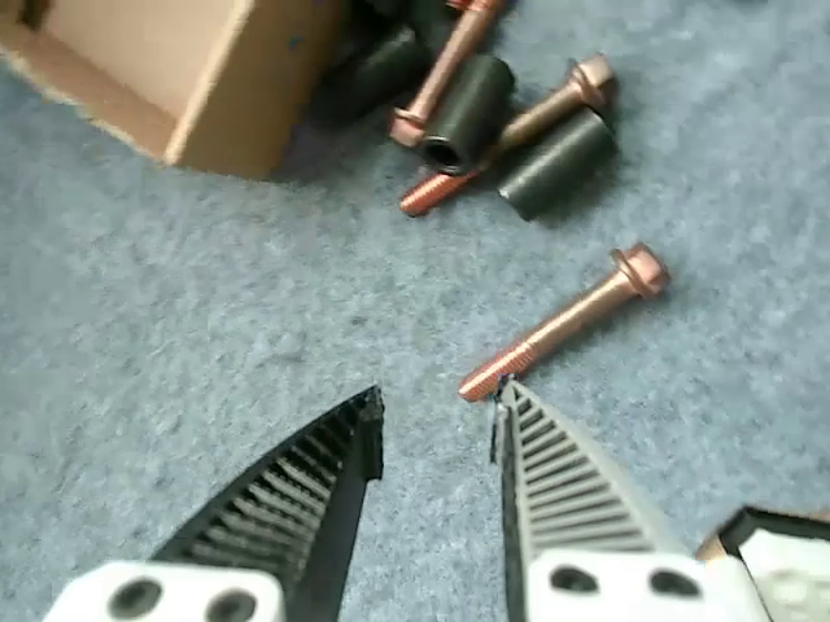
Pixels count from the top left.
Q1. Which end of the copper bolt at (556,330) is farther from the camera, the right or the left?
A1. left

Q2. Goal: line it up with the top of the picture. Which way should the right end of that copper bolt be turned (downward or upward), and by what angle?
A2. turn it 34° down

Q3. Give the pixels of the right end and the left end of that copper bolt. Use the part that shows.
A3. (660,261) and (460,394)

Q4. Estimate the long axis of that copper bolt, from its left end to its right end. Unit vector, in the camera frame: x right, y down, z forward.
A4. (0.74, -0.57, -0.36)

